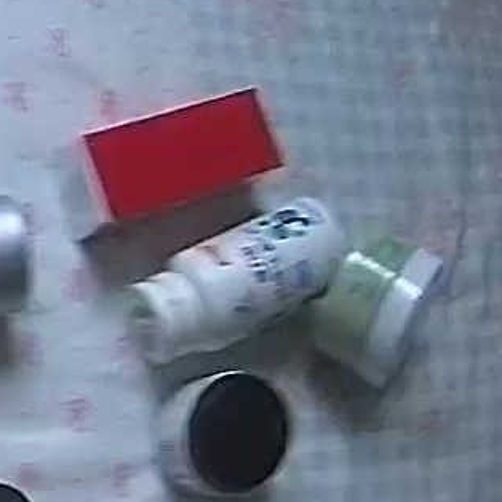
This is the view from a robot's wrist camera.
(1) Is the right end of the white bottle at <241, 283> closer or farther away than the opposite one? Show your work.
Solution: Ends: right <343, 226>; left <136, 337>
Axis, left to right (right, down, forward): x=0.82, y=-0.40, z=0.41
Result: farther away
